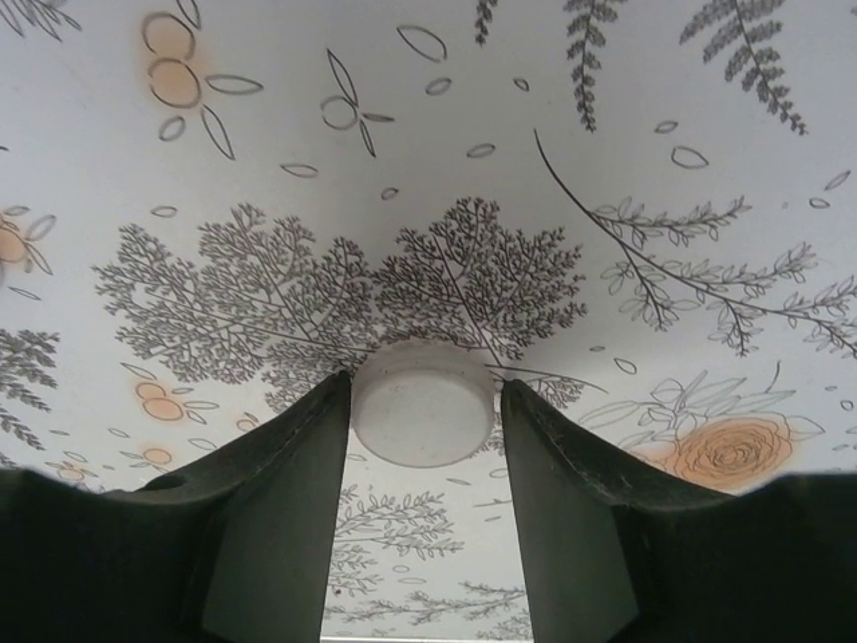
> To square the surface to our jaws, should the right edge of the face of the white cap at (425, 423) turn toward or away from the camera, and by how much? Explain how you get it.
Normal (right, down, forward): (0.00, 0.57, -0.82)
Line between the fingertips: (1.00, 0.00, -0.01)
Result: 0°
